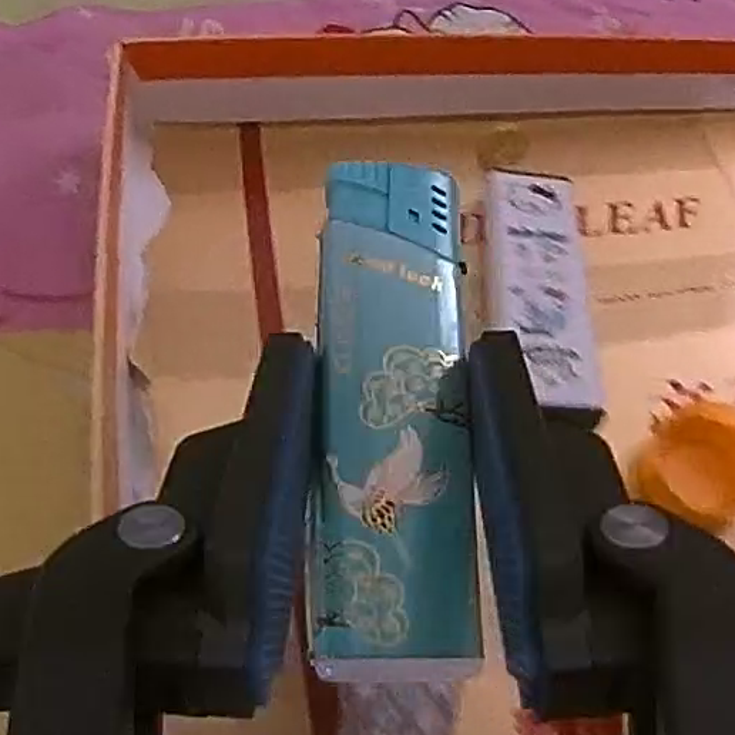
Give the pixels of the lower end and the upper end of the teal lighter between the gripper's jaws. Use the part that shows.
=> (394,681) and (391,163)
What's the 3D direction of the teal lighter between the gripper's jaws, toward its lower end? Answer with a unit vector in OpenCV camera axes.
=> [-0.01, 0.91, -0.42]
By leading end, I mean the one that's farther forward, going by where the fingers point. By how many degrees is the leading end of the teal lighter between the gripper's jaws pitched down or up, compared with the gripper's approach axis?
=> 34° up
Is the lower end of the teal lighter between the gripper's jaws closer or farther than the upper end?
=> closer
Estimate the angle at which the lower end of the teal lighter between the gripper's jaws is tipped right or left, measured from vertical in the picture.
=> 0°
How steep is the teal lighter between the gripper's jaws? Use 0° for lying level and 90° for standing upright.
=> 6°
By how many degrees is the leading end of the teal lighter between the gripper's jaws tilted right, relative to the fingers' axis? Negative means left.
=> 0
